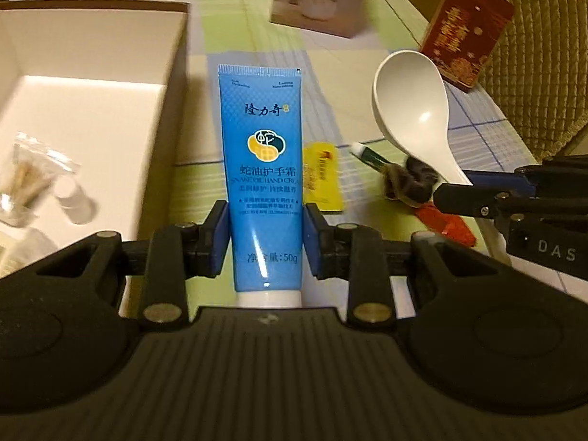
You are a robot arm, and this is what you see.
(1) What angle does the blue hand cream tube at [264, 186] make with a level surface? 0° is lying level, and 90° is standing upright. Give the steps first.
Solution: Ends: upper [258, 63]; lower [270, 308]
Axis, lower to upper (right, down, forward): x=-0.06, y=-1.00, z=-0.01
Up: x=0.21, y=-0.44, z=-0.88
Result: 25 deg
